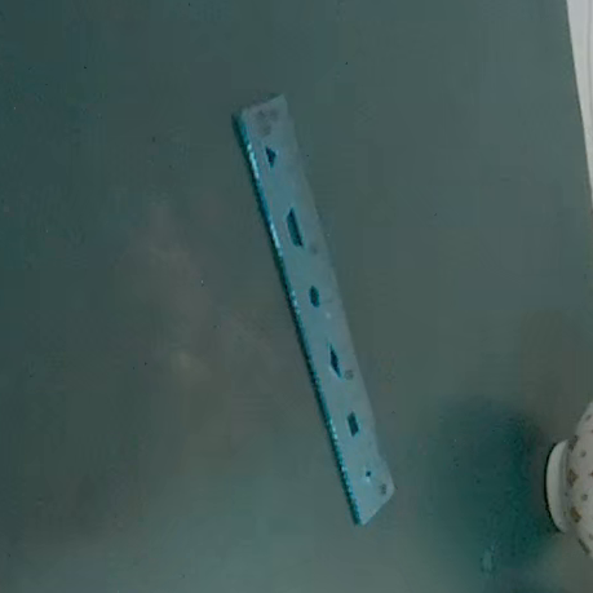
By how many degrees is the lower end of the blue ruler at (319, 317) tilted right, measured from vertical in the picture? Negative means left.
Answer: 16
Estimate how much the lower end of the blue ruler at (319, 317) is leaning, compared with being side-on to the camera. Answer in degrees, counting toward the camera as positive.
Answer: -10
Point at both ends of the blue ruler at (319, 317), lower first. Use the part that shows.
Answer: (378, 519) and (257, 103)
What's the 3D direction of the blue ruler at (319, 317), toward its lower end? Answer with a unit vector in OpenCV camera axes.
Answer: [0.32, 0.94, 0.14]
